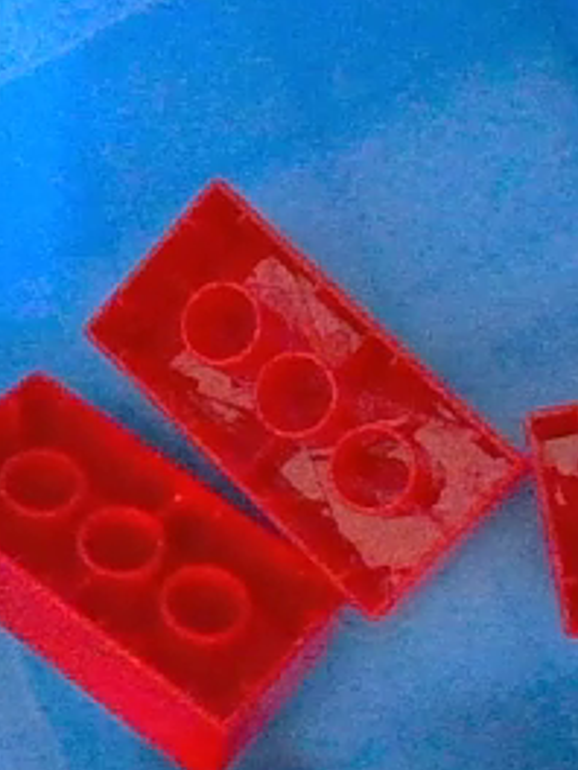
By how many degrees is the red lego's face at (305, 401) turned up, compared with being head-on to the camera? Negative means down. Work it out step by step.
Normal (right, down, forward): x=-0.21, y=-0.14, z=-0.97
Result: 7

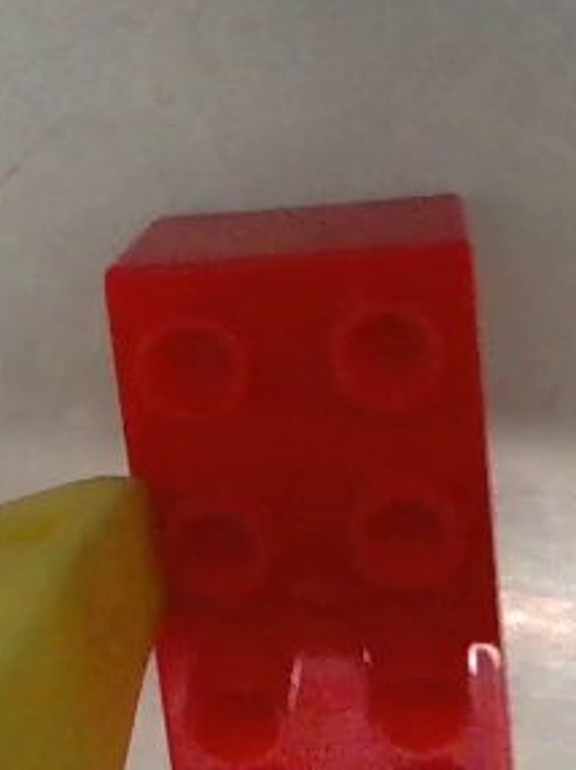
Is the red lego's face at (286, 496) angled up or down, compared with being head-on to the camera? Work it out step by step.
Normal (right, down, forward): x=-0.12, y=0.34, z=-0.93
Result: down

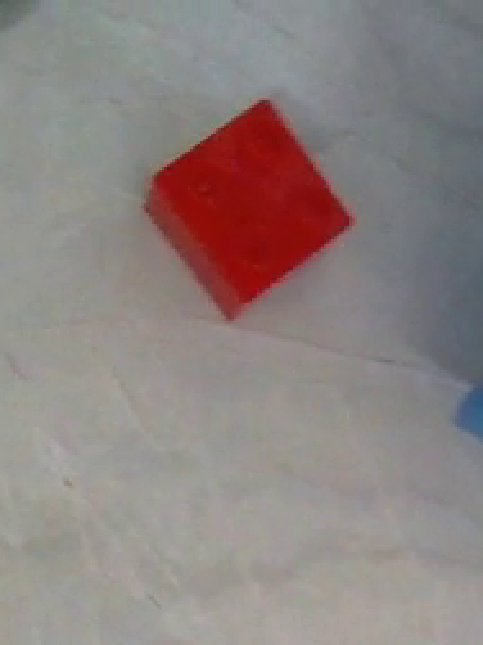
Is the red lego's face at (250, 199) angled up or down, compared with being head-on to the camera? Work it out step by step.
Normal (right, down, forward): x=0.14, y=-0.19, z=-0.97
Result: up

